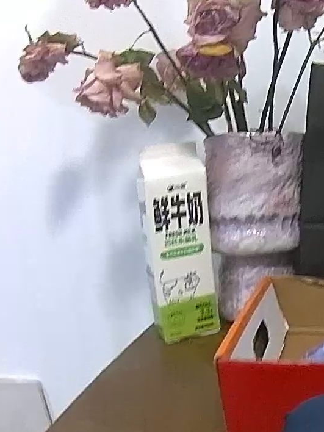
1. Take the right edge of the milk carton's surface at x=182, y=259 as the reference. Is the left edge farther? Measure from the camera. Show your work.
Normal (right, down, forward): x=0.17, y=0.07, z=-0.98
Result: no
